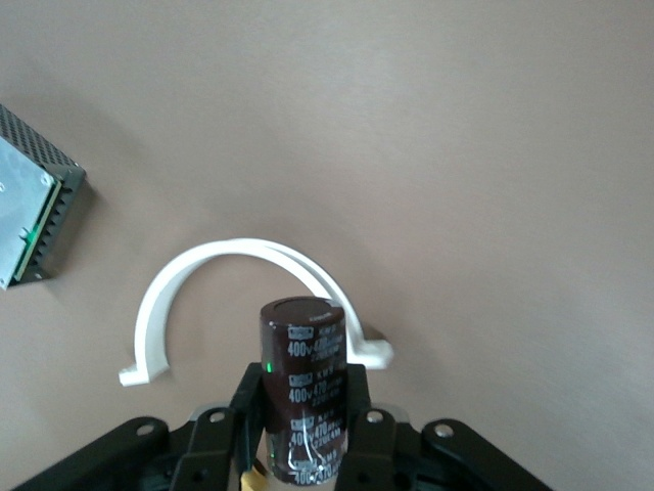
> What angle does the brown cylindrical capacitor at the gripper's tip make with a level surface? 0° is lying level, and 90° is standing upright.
2°
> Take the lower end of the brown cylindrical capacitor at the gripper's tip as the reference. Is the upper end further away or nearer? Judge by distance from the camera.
nearer
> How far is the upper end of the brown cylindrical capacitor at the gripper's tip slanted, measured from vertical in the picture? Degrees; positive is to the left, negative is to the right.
4
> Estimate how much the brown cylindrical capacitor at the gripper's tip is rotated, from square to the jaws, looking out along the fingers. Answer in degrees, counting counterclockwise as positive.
2
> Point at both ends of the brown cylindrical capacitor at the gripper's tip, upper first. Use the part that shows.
(297, 297) and (311, 485)
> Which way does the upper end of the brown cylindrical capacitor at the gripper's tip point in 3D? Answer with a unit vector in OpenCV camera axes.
(-0.06, -0.99, -0.14)
